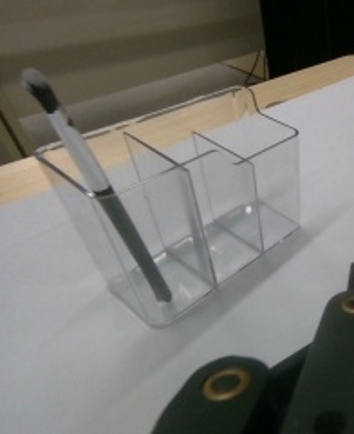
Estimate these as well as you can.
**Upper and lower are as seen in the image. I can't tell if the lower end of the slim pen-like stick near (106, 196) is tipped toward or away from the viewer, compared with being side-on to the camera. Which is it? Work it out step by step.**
Ends: lower (169, 300); upper (28, 69)
Axis, upper to lower (right, down, forward): (0.27, 0.69, 0.67)
Result: away

